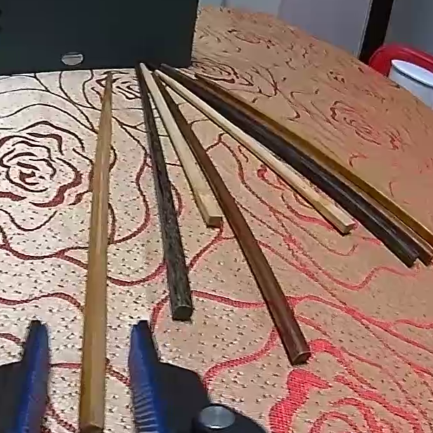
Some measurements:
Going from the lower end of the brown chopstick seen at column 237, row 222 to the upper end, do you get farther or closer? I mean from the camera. Farther
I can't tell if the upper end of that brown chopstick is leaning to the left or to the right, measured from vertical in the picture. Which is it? Left
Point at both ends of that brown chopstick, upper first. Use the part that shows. column 160, row 86 and column 303, row 363
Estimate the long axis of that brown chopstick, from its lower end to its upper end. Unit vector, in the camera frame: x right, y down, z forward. [-0.30, -0.62, 0.73]
